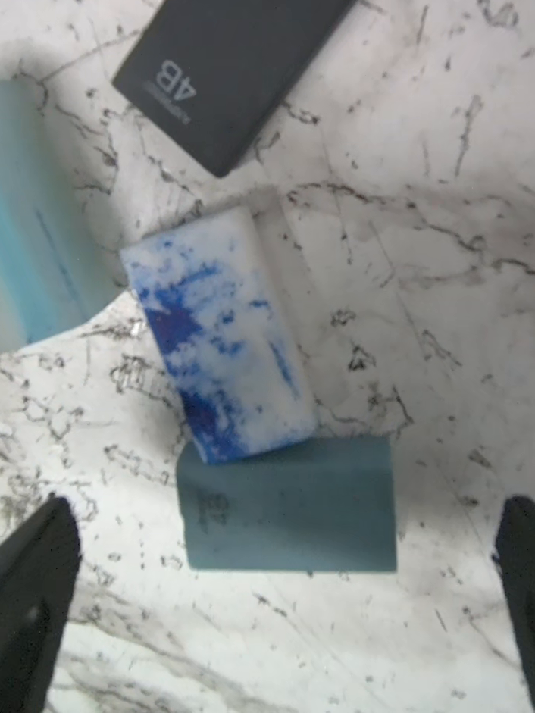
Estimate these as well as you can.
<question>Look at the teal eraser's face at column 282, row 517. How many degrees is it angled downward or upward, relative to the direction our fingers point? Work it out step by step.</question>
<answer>Normal (right, down, forward): x=-0.14, y=0.41, z=-0.90
Fingers: x=0.05, y=-0.62, z=0.79
Result: 14° upward.</answer>
